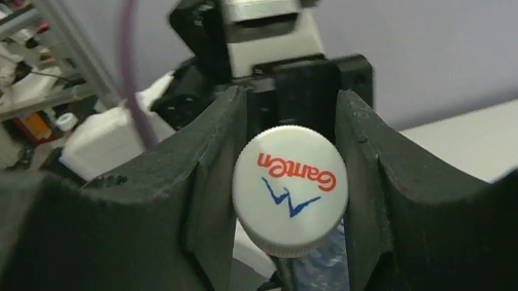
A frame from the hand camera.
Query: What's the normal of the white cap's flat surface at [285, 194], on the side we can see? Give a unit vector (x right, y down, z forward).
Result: [-0.13, -0.36, -0.92]
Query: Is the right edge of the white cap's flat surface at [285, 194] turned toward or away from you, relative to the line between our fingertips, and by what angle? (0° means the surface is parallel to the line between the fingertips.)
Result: 3° toward
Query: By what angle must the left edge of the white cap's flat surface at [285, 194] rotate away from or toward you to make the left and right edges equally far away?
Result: turn it 5° toward me
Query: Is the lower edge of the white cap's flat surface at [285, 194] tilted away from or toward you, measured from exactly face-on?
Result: toward
